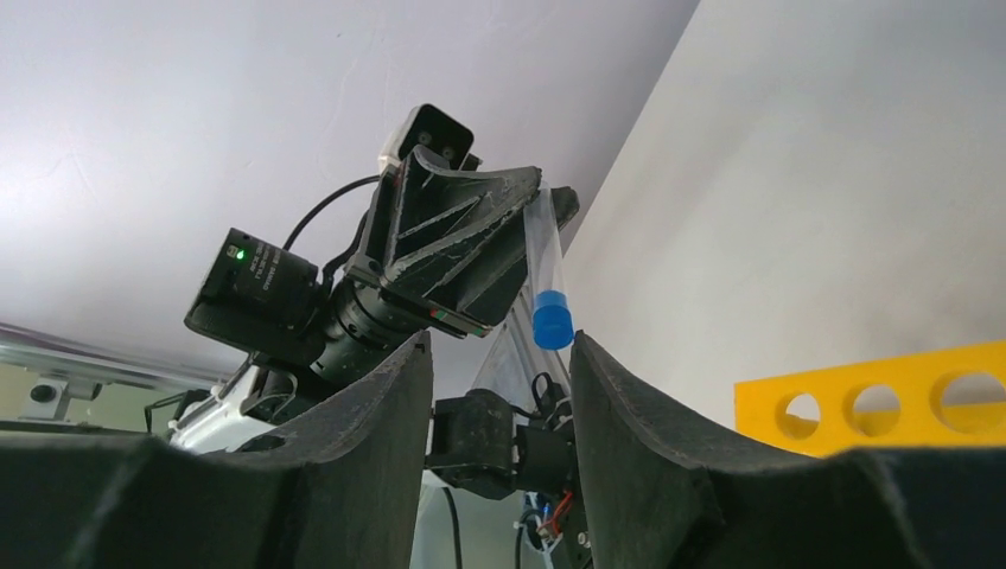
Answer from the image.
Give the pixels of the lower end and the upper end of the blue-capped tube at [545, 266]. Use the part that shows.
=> [554, 349] and [536, 182]
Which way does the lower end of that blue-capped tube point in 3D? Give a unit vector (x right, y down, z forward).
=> [0.01, 0.67, -0.74]
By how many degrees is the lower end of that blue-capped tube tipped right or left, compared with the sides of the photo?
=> 6 degrees right
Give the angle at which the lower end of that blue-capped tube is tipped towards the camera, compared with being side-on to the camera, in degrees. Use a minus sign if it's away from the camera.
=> 51
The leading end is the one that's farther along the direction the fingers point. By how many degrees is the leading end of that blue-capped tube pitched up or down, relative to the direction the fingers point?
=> 9 degrees down
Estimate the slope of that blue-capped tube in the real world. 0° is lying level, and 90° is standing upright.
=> 3 degrees
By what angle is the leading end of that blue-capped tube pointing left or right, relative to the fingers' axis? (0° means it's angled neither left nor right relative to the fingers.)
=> 1 degree left
